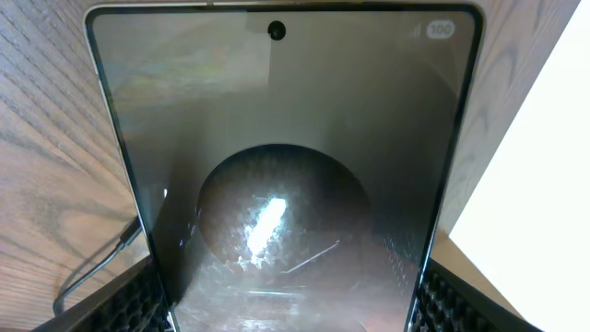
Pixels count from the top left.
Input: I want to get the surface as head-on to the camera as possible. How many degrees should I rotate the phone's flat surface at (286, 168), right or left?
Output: turn it right by 4 degrees
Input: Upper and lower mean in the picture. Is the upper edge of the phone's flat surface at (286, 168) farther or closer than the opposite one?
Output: closer
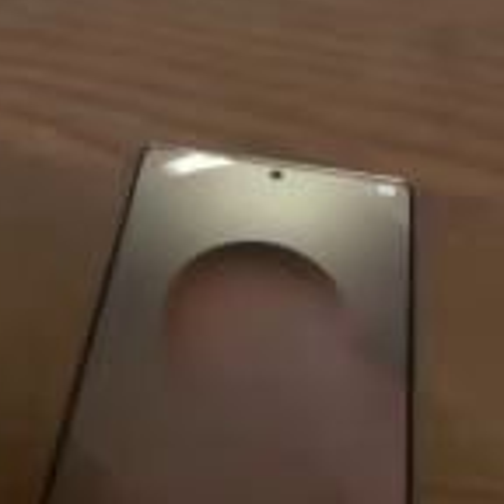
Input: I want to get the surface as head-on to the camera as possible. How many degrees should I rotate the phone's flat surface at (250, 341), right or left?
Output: turn it left by 7 degrees
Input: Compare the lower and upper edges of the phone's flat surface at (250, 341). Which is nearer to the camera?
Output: the lower edge
